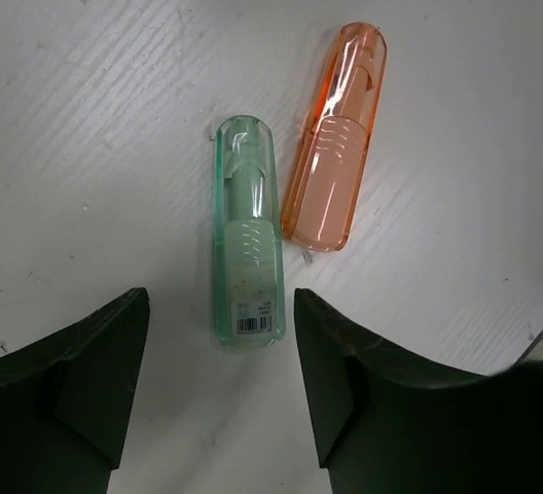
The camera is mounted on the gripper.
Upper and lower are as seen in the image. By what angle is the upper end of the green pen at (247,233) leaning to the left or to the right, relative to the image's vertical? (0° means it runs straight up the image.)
left by 2°

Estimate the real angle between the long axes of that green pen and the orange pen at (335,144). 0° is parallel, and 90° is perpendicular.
17°

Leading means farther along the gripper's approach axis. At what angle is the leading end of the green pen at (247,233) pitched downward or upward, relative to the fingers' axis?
up by 44°

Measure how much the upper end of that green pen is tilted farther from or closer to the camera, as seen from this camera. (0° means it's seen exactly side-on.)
closer by 2°

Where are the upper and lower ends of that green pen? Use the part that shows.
(242,116) and (251,347)

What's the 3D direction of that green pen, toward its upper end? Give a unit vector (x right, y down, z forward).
(-0.04, -1.00, -0.07)

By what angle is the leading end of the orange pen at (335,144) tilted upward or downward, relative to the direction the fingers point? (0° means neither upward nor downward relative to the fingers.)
up by 43°

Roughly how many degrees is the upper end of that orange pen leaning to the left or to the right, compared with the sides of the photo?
right by 15°

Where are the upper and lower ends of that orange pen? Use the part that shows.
(366,23) and (307,248)

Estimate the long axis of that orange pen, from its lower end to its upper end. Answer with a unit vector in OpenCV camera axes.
(0.25, -0.97, -0.03)

